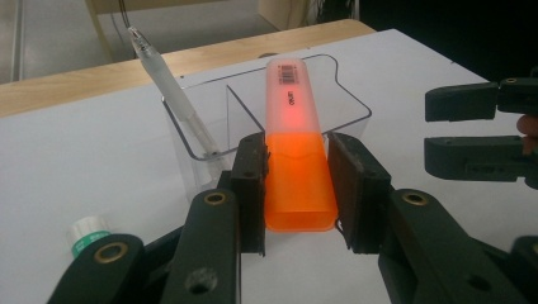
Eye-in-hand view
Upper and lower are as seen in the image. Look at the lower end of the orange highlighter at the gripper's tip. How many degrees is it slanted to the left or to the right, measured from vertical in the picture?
4° to the right.
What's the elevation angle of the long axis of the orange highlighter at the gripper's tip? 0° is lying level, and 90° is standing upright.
1°.
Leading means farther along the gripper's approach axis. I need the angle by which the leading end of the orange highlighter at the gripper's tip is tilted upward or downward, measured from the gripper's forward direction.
29° upward.
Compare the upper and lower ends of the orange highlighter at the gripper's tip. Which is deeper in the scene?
The upper end.
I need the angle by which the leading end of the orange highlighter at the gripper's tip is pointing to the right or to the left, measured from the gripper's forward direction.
1° to the right.
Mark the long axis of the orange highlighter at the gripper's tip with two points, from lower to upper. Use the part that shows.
(301,232) and (288,58)
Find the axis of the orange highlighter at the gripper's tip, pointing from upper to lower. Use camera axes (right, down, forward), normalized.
x=-0.01, y=0.72, z=-0.69
